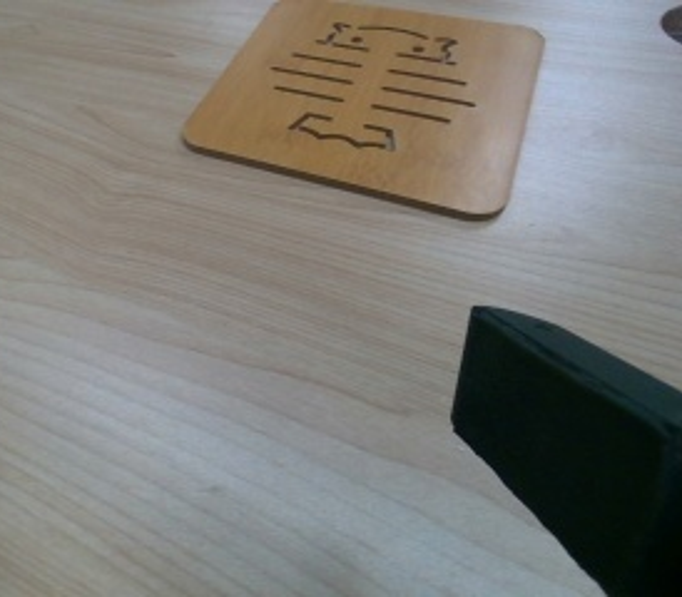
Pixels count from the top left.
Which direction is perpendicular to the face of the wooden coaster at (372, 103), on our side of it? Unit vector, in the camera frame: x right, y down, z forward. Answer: (0.13, -0.57, -0.81)
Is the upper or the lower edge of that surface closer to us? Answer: The lower edge
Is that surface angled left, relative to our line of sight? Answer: No
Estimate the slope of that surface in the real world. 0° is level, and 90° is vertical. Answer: 0°
